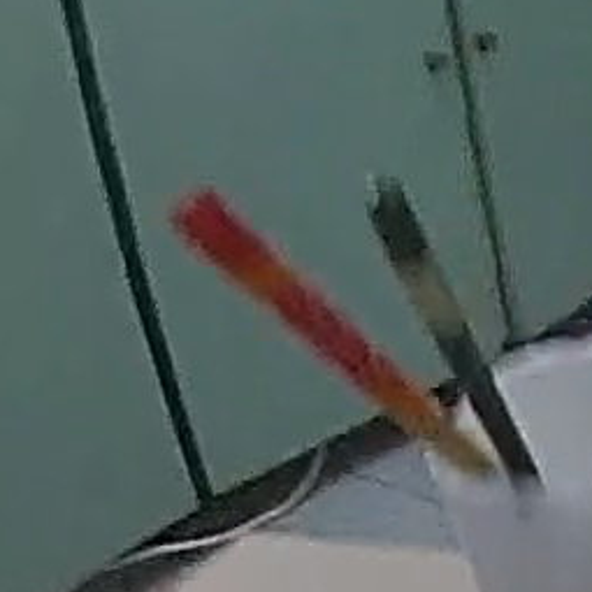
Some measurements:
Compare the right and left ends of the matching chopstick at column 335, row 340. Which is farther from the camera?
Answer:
right
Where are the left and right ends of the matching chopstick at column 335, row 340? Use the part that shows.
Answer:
column 181, row 200 and column 493, row 478
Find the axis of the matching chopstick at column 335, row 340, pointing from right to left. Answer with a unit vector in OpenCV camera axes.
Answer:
x=-0.71, y=-0.63, z=-0.31
